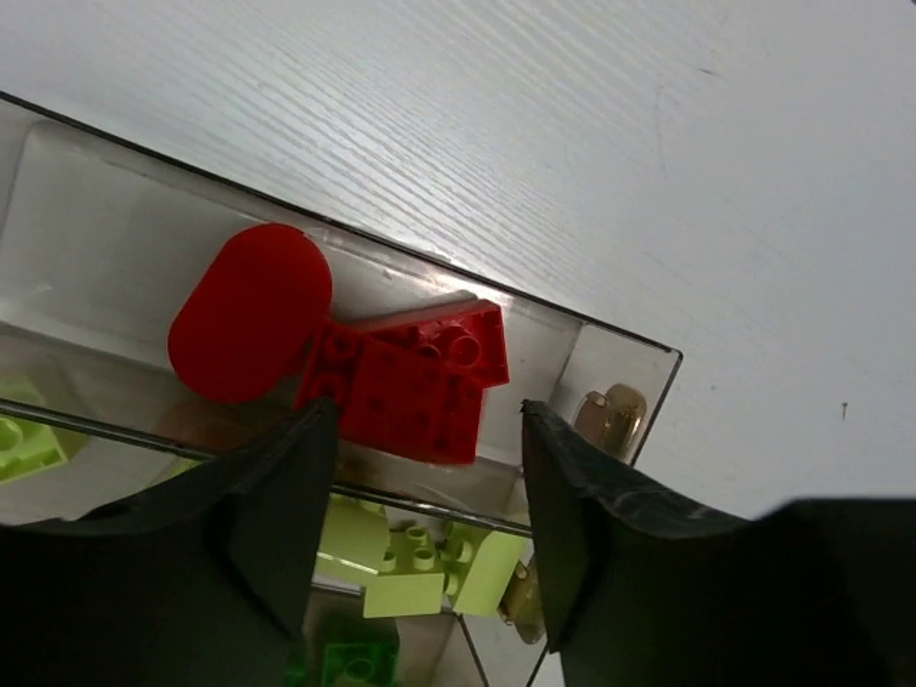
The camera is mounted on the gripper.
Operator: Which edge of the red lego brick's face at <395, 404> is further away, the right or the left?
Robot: Right.
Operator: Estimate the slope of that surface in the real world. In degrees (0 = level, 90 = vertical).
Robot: 39°.
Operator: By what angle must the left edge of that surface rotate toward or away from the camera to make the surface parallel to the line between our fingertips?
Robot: Turn it away from the camera by 22°.
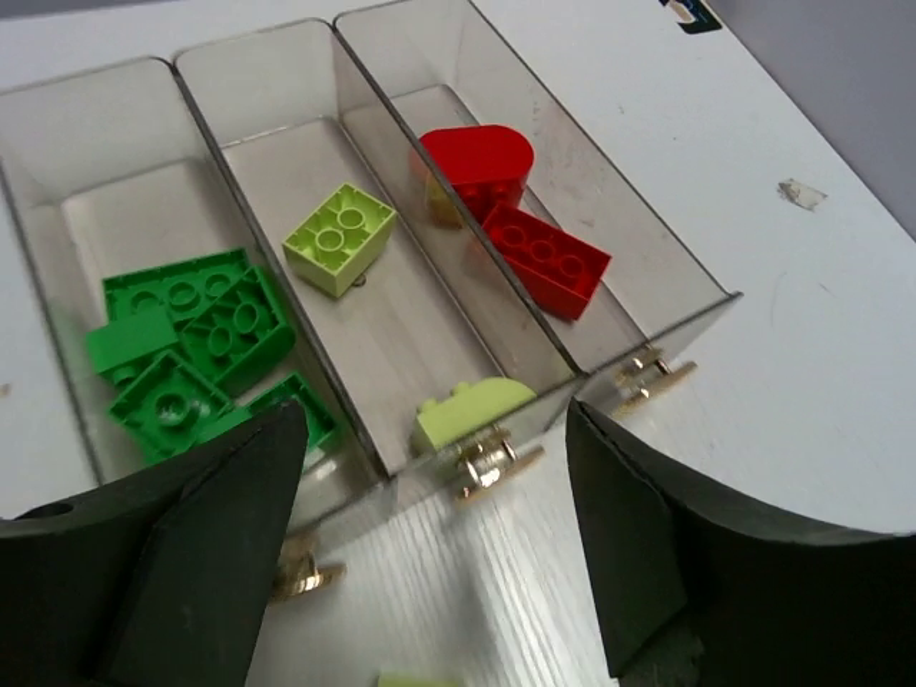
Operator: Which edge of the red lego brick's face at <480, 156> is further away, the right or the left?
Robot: Right.
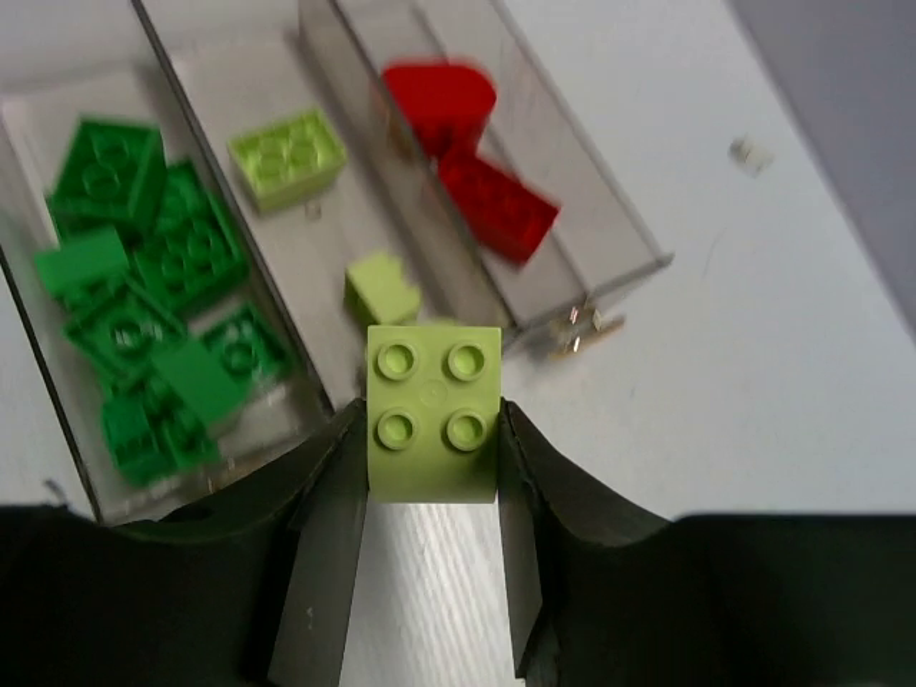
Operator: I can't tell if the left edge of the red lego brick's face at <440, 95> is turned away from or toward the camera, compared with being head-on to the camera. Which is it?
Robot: Toward.
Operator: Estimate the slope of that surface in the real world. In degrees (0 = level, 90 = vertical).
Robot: 0°.
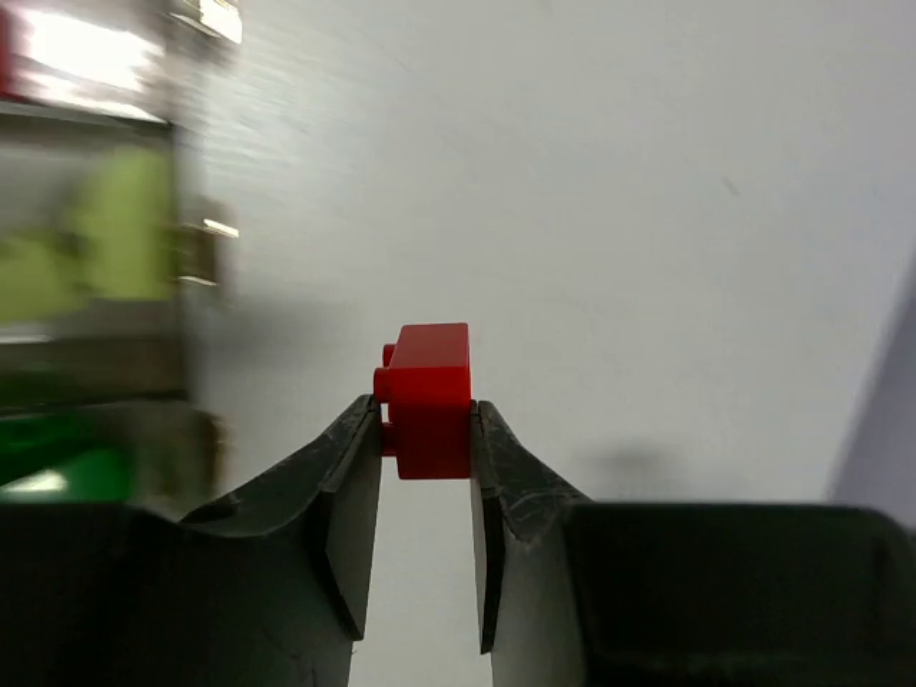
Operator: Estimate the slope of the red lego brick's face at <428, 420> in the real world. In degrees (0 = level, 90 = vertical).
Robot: 34°.
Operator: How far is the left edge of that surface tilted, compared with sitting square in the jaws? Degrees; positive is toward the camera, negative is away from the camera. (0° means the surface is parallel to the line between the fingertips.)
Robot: 0
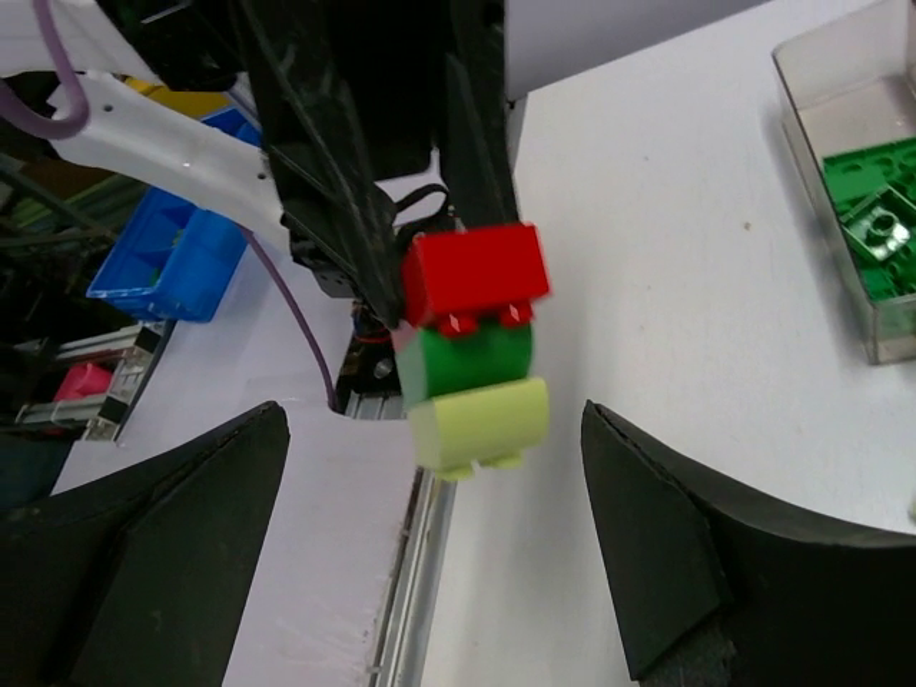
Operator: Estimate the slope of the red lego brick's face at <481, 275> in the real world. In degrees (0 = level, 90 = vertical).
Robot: 51°.
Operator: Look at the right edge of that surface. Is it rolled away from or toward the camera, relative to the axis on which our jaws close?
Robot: Away.
